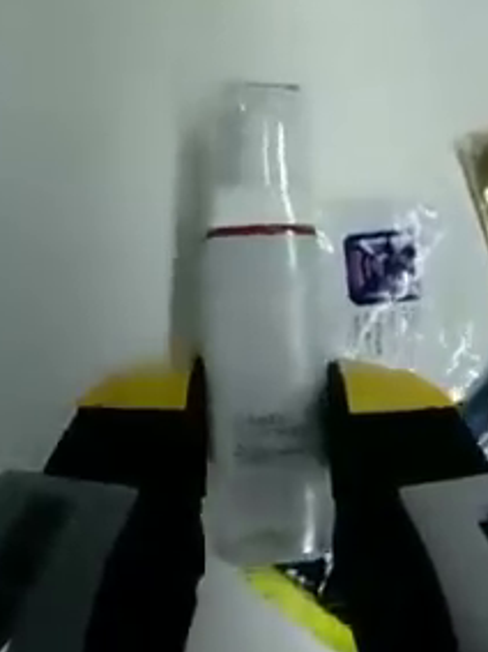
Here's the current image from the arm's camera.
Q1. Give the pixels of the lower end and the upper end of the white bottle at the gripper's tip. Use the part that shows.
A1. <268, 565> and <255, 83>

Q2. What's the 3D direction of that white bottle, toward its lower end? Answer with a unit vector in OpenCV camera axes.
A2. (0.01, 0.97, -0.24)

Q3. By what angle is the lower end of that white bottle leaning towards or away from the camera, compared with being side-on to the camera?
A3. Towards the camera by 18°.

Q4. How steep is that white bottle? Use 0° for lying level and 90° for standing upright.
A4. 11°.

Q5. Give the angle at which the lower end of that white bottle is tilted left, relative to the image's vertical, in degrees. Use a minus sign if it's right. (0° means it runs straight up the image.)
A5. -2

